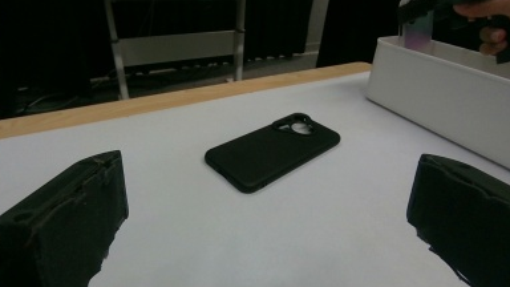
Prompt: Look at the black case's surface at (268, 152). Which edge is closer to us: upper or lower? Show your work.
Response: Normal (right, down, forward): x=0.09, y=-0.82, z=-0.56
Result: The lower edge

